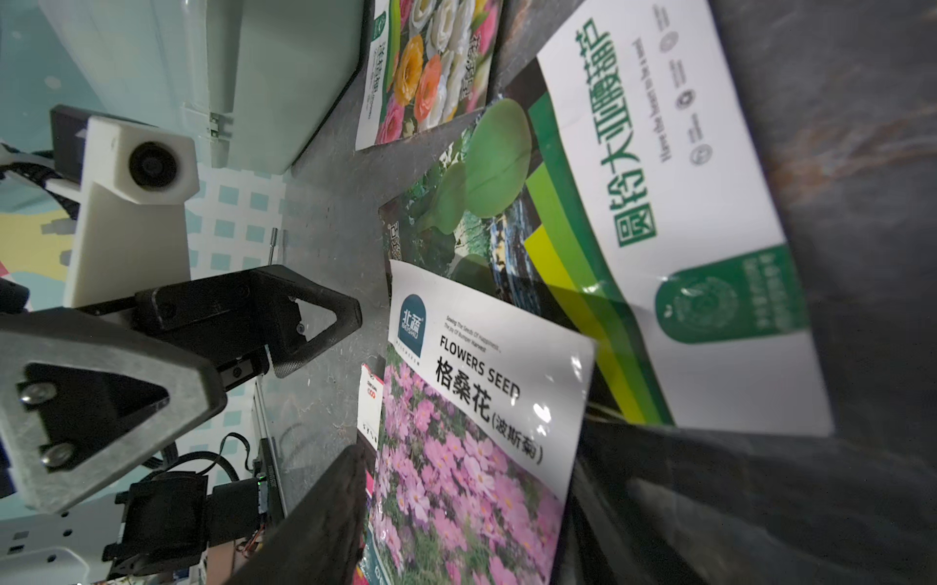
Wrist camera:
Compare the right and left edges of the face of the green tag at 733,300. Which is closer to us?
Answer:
Right
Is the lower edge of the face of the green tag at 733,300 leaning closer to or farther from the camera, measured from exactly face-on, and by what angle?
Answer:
0 degrees
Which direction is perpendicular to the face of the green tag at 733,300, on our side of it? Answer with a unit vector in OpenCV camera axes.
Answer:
[-0.77, -0.02, -0.64]
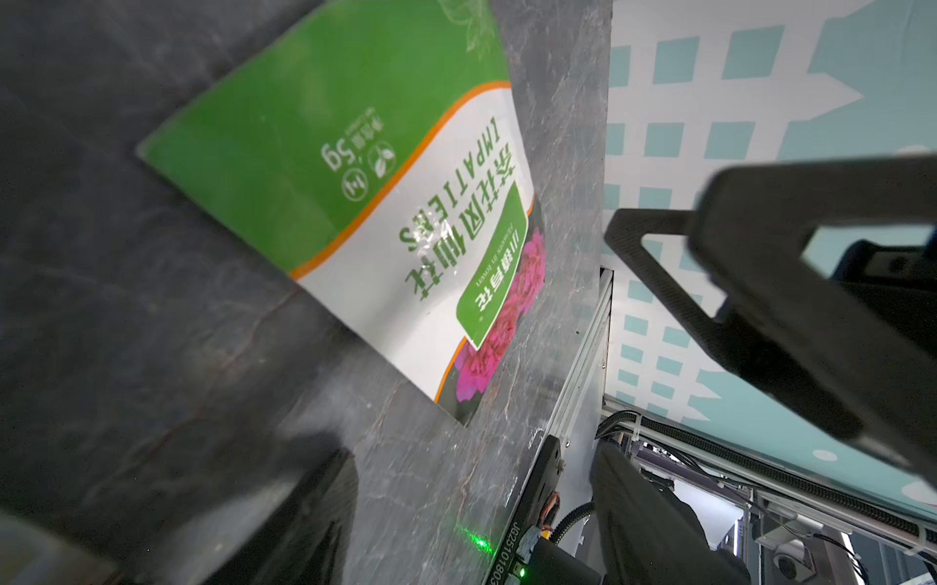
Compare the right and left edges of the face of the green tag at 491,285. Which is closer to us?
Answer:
Left
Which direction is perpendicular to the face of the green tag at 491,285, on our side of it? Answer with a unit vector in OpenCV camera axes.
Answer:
[0.81, 0.25, -0.53]
